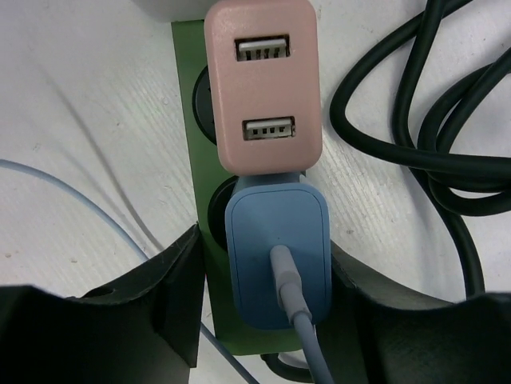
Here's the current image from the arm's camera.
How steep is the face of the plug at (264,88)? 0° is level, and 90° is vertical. 2°
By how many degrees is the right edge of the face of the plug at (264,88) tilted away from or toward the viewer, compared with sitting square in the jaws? 1° toward
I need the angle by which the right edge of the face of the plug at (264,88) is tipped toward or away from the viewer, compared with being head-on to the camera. 1° toward
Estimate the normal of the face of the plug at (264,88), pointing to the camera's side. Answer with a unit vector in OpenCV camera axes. [-0.04, 0.25, -0.97]
